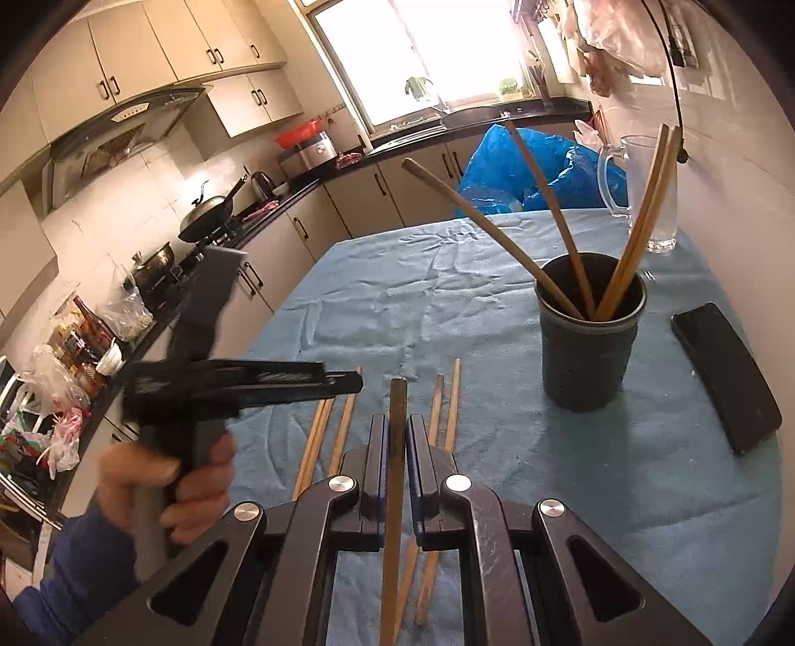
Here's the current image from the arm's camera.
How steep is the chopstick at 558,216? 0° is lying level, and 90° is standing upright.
55 deg
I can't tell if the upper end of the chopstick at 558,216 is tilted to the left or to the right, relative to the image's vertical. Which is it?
left
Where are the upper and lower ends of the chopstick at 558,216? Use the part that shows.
506,121 and 594,318
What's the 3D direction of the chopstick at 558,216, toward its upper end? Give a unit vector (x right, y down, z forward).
x=-0.38, y=-0.93, z=-0.03
